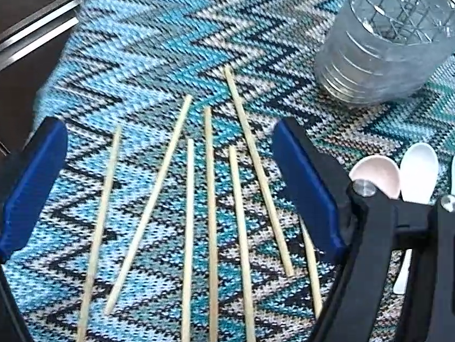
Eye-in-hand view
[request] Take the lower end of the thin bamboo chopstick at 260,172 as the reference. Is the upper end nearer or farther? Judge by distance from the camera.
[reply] Farther.
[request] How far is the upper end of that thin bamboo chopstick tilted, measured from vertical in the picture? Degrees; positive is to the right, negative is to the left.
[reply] -17
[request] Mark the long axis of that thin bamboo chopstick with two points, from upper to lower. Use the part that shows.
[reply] 225,66 and 290,276
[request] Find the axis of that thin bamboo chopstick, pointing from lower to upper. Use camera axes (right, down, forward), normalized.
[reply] (-0.25, -0.92, 0.30)
